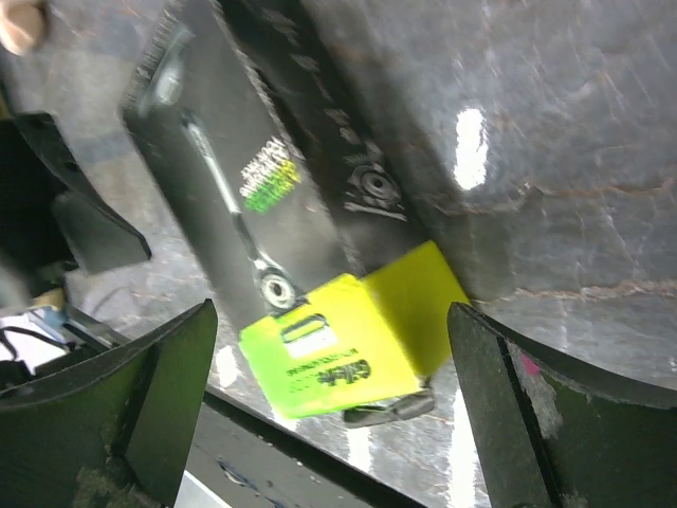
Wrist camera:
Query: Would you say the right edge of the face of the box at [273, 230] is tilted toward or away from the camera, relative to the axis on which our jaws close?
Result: toward
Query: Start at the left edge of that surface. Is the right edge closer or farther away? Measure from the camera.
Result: closer
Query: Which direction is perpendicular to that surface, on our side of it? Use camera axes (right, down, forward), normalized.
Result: (-0.61, 0.30, -0.73)
